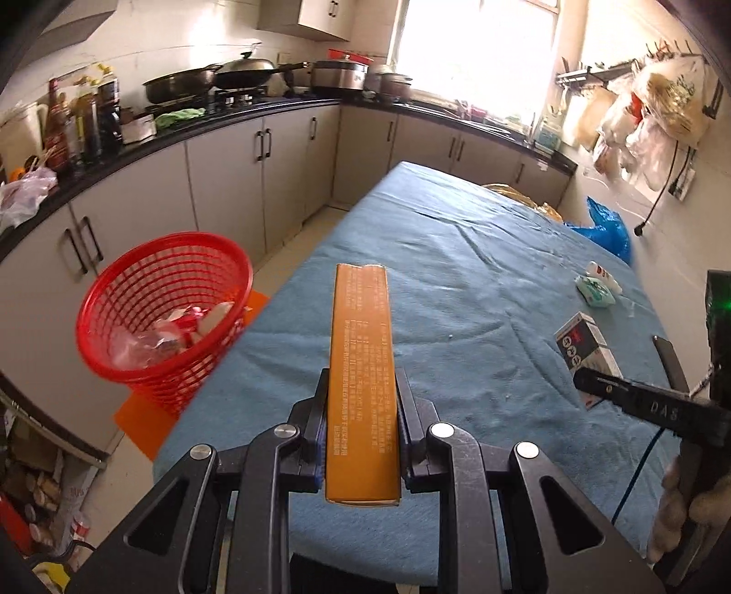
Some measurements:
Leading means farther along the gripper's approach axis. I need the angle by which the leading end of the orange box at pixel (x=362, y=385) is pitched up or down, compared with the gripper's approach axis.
37° up
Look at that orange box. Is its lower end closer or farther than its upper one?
closer
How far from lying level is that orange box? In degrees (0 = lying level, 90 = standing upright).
7°
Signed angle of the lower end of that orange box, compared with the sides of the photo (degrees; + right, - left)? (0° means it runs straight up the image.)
-1
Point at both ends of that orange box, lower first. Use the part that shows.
(x=361, y=506) and (x=363, y=263)
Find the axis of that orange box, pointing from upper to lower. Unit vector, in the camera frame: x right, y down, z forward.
[0.00, 0.78, -0.63]
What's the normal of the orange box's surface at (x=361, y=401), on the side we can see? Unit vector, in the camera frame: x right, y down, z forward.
[0.08, -0.63, -0.77]
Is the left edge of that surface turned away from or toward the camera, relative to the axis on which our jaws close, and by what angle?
4° toward
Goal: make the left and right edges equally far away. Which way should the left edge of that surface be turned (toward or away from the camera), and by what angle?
turn it 4° away from the camera
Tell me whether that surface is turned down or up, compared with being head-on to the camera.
up
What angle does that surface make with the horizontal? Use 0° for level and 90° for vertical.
8°
